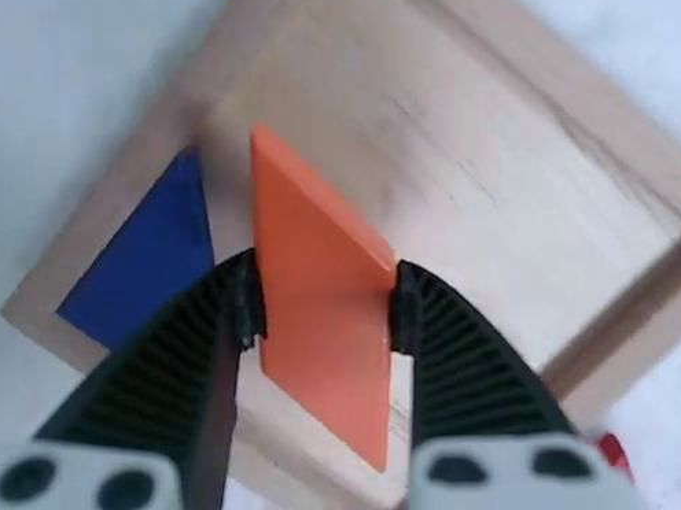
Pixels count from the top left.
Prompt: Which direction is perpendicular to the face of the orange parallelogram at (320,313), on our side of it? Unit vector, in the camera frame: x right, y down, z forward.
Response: (-0.15, 0.54, -0.83)

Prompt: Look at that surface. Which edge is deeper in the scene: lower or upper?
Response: the lower edge

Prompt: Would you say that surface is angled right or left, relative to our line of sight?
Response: left

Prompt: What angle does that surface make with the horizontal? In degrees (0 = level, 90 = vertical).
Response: 13°

